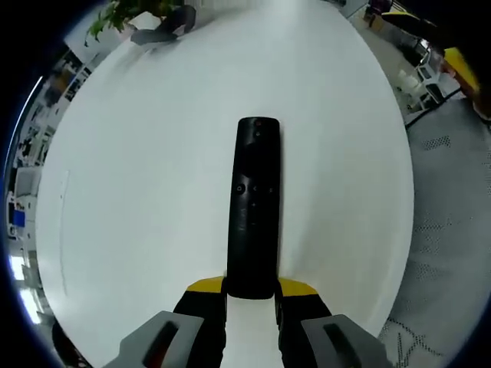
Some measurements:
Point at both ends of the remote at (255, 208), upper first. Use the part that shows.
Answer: (258, 117) and (251, 299)
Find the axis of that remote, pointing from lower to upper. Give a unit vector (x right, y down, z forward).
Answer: [0.05, -0.98, 0.20]
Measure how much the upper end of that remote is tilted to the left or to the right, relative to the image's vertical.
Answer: Right by 2 degrees.
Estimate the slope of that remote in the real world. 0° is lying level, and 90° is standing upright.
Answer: 2 degrees.
